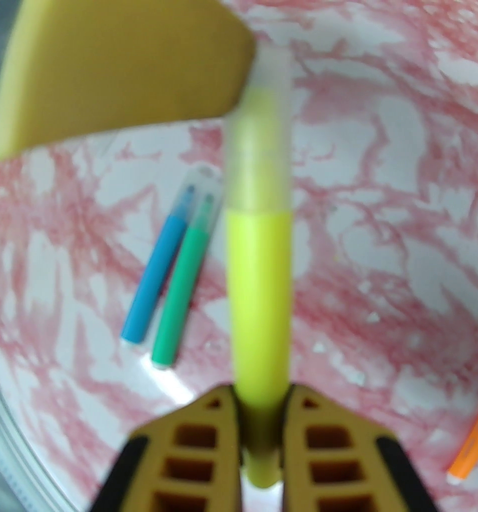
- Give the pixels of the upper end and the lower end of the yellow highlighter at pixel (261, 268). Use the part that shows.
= (261, 44) and (263, 487)
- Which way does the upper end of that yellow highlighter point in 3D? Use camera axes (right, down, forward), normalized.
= x=-0.02, y=-0.97, z=-0.24
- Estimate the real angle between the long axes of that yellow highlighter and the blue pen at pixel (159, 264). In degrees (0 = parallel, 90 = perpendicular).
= 29 degrees
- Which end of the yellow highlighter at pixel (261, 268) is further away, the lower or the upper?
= lower
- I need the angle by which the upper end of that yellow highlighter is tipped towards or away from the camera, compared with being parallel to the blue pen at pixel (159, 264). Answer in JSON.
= {"direction": "towards", "degrees": 22}
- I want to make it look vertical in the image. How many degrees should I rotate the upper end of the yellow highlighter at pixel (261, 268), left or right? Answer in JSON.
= {"turn": "none", "degrees": 0}
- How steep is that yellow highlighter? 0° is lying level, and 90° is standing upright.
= 25 degrees
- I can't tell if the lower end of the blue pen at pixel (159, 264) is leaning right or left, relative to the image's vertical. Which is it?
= left
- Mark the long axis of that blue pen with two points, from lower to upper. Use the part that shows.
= (131, 343) and (192, 185)
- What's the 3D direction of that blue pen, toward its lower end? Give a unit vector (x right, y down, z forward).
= x=-0.35, y=0.93, z=-0.11
